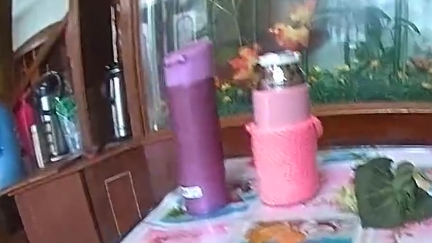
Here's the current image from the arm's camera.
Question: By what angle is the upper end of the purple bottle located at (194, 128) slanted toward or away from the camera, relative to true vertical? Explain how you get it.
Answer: Ends: upper (184, 43); lower (210, 213)
Axis, lower to upper (right, down, forward): x=-0.19, y=-0.97, z=-0.13
Up: x=-0.16, y=-0.98, z=-0.14
Result: 0°.

